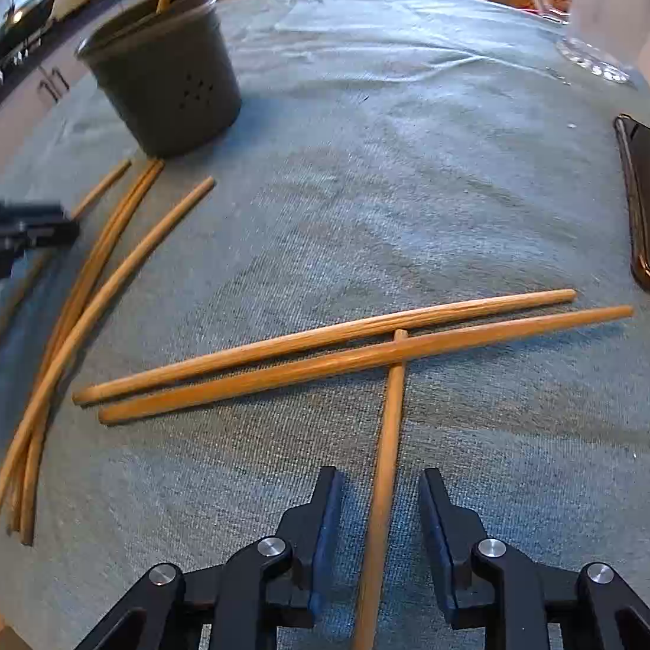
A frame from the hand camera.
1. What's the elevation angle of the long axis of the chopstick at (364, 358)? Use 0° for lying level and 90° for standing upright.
1°
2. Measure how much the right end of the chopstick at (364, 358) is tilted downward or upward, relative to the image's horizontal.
upward by 12°
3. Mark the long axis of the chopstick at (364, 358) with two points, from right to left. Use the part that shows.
(632, 309) and (99, 418)
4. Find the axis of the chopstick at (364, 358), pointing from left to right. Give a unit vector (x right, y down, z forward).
[0.97, -0.21, -0.09]
